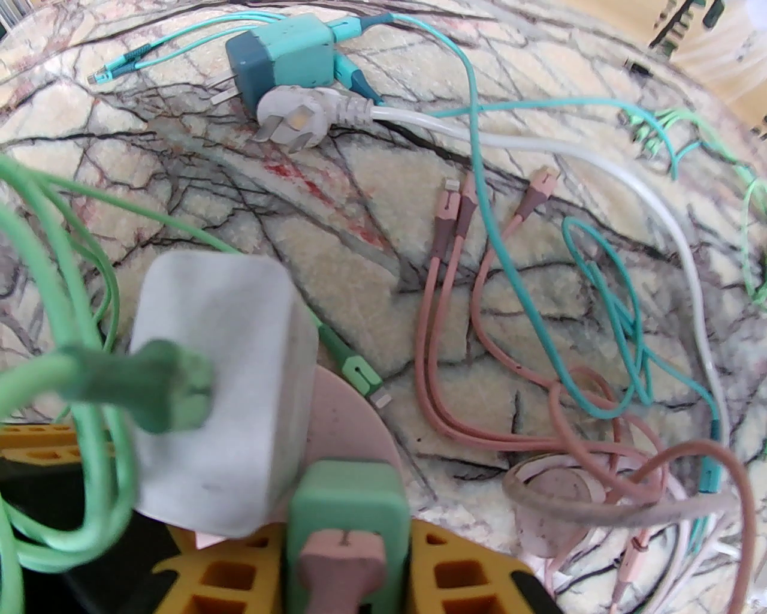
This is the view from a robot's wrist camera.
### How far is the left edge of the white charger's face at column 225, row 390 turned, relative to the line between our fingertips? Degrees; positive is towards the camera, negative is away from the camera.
3

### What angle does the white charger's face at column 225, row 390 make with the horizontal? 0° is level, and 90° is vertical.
3 degrees.

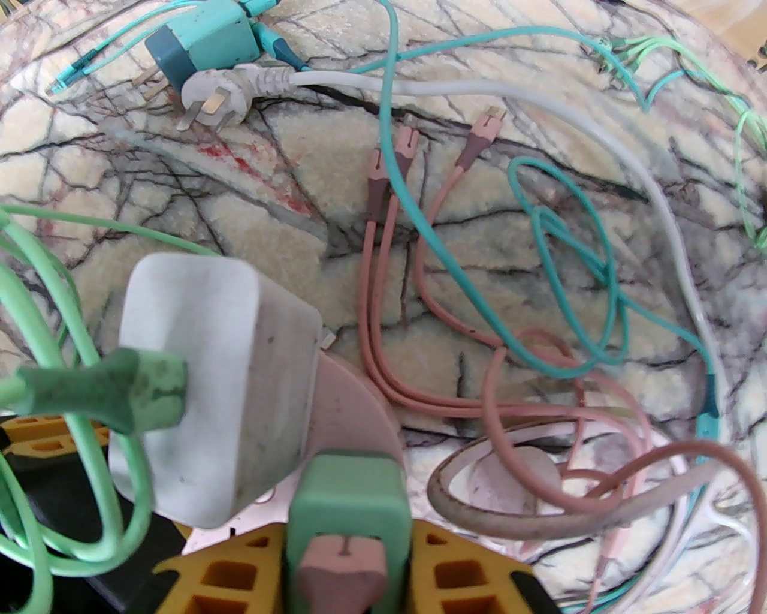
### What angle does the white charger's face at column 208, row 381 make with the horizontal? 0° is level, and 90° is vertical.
2 degrees.

